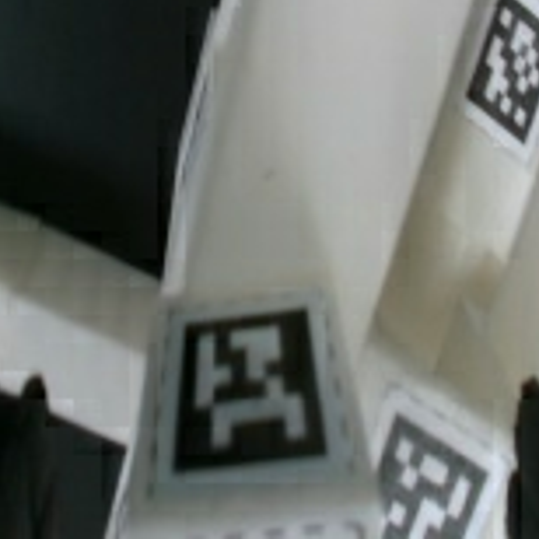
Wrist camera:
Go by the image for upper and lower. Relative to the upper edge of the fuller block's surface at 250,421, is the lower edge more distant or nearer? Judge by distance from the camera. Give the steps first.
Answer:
Normal (right, down, forward): (-0.03, -0.88, -0.47)
Result: Nearer.
